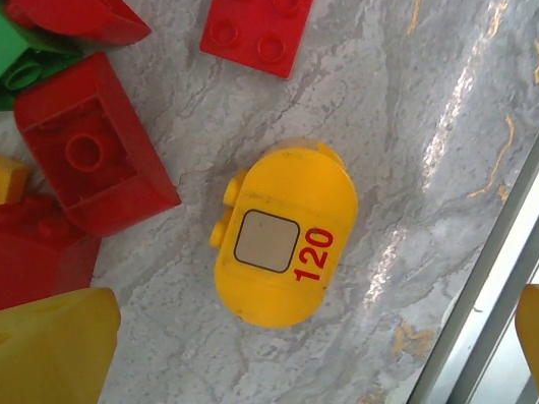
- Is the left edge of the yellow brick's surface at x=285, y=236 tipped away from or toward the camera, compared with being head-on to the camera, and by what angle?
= 3° away
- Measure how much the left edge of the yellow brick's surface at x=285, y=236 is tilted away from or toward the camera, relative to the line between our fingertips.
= 2° toward
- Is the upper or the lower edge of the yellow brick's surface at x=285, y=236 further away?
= lower
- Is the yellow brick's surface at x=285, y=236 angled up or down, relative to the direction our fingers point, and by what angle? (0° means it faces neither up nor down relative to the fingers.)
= 15° up
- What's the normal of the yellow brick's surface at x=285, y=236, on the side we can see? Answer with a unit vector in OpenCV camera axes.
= x=-0.08, y=0.28, z=-0.96
